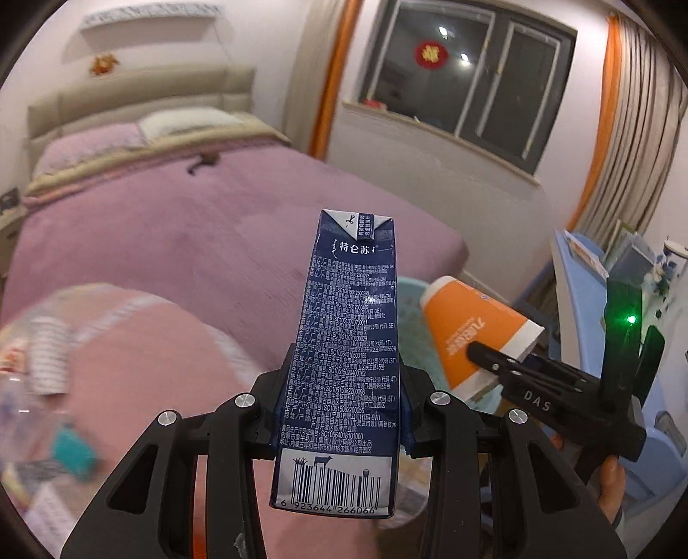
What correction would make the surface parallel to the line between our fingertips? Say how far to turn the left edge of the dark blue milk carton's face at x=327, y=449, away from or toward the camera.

turn it away from the camera by 1°

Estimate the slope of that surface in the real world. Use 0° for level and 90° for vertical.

14°

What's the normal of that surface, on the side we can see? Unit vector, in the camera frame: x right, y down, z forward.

(0.03, -0.67, -0.74)

